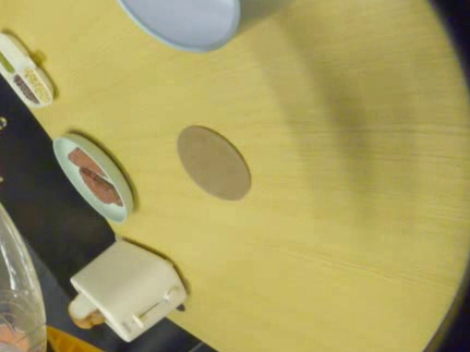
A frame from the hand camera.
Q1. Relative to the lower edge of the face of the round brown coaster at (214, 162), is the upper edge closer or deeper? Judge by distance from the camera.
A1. closer

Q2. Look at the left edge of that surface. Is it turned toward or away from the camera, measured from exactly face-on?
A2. away

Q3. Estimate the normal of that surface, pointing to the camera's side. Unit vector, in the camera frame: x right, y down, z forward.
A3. (-0.60, 0.54, -0.58)

